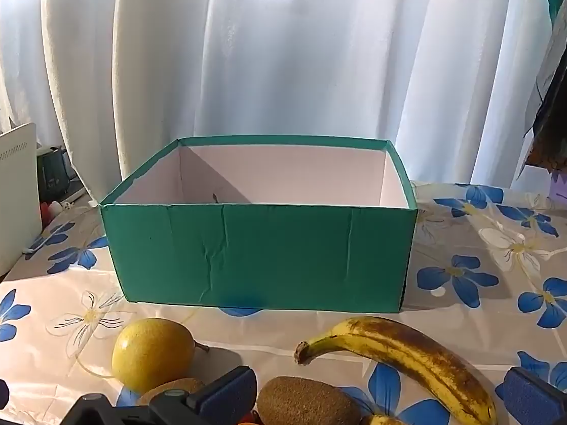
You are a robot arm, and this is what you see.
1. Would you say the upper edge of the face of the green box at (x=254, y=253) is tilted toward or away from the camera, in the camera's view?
Toward.
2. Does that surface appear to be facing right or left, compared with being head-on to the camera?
Left.
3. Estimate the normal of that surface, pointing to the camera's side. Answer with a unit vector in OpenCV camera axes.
(-0.12, 0.44, -0.89)
